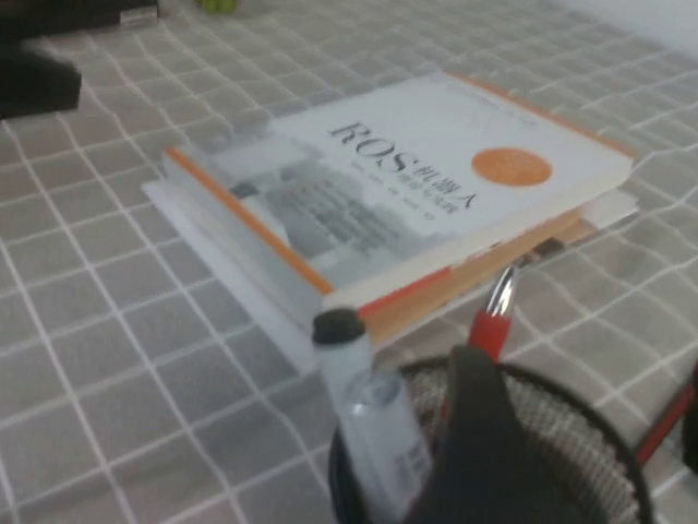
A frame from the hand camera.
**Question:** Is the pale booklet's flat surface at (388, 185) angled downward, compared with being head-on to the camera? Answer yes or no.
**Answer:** no

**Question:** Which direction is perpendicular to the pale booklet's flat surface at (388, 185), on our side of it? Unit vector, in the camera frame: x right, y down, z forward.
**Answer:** (0.04, -0.79, -0.61)

